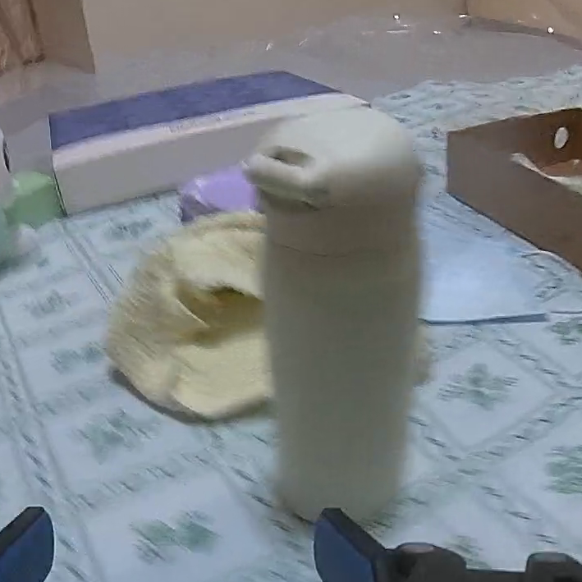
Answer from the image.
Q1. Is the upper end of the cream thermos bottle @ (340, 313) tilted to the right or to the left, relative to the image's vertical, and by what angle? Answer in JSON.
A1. {"direction": "right", "degrees": 2}

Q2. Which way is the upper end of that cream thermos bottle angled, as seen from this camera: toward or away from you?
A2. Toward

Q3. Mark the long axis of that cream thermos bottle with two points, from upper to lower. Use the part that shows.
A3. (341, 107) and (327, 520)

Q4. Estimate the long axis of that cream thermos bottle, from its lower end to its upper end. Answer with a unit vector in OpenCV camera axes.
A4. x=-0.01, y=-0.89, z=-0.46

